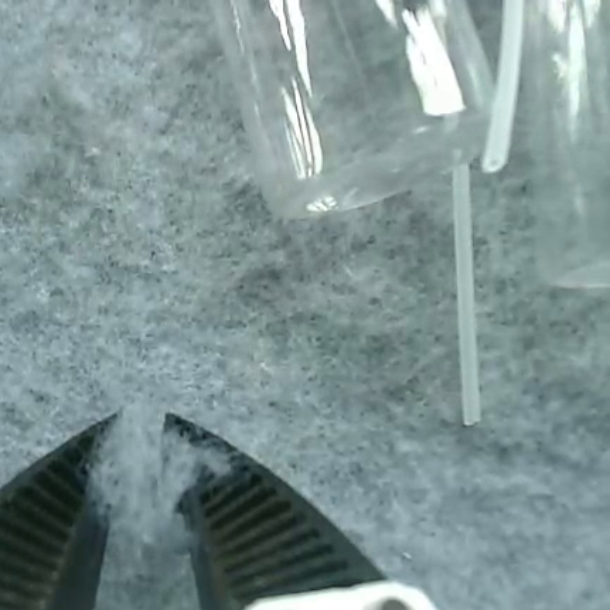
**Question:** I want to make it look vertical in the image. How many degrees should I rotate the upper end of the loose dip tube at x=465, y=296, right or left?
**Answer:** Turn it 2° right

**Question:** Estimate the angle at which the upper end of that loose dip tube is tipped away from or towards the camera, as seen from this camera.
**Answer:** 7° away

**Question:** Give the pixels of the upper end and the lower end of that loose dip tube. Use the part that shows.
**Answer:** x=460, y=164 and x=471, y=425

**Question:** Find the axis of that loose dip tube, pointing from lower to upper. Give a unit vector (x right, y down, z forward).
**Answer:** (-0.03, -0.99, 0.12)

